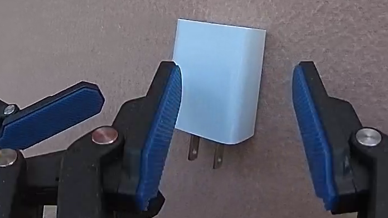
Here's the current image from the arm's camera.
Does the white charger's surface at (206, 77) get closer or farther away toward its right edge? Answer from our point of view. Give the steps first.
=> Normal (right, down, forward): x=-0.53, y=0.13, z=-0.84
Result: Closer.
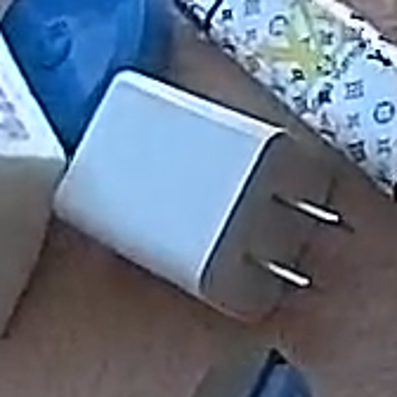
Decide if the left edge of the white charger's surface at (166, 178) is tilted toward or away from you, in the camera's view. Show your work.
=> Normal (right, down, forward): x=-0.60, y=-0.34, z=-0.73
Result: Away from me.
